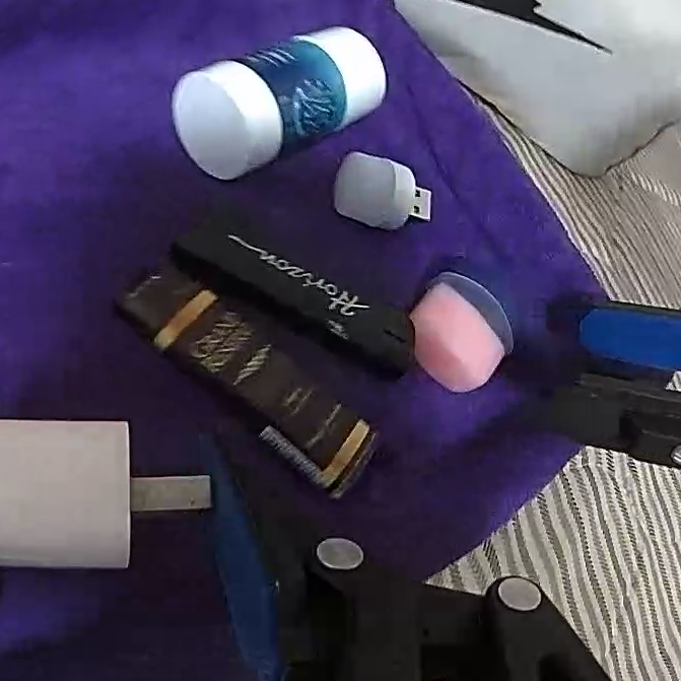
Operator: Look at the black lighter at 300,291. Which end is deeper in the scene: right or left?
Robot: Right
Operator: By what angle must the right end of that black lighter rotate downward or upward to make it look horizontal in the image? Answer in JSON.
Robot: {"turn": "up", "degrees": 30}
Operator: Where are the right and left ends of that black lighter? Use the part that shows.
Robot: 415,359 and 183,225
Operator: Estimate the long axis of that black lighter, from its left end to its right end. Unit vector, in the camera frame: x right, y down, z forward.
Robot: x=0.84, y=0.48, z=0.24
